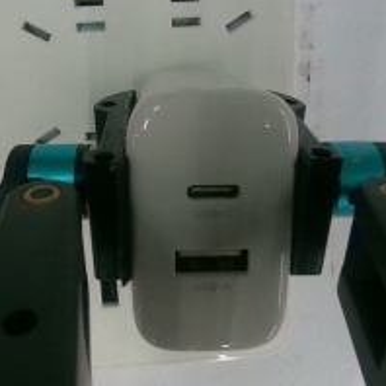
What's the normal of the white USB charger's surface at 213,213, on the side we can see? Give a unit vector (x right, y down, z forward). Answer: (0.07, 0.36, -0.93)
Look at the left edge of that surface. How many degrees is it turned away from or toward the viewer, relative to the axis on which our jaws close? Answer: 0°.
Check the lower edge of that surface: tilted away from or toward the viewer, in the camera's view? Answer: Away.
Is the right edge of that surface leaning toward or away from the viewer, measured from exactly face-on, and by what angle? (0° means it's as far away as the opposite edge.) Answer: 7° away.
